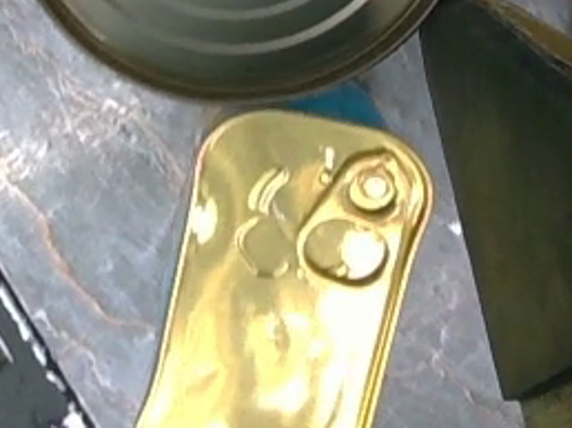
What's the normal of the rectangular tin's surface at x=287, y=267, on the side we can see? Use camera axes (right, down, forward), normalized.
(0.06, 0.44, -0.89)
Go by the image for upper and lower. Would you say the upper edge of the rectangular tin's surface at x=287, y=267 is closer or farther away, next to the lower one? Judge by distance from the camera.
closer
